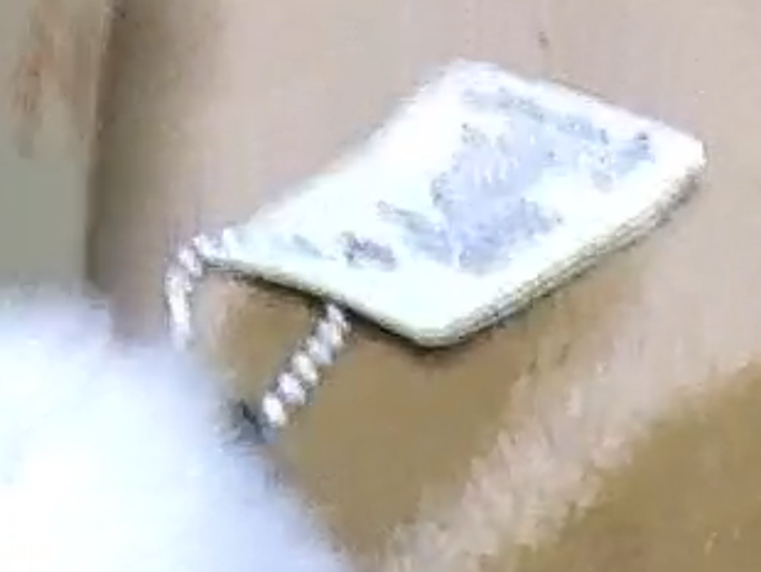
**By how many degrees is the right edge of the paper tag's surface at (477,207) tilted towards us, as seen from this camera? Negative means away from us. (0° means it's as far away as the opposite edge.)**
7

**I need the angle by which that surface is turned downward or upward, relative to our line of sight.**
53 degrees upward

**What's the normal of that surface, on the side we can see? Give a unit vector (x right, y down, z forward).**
[-0.13, -0.76, -0.63]

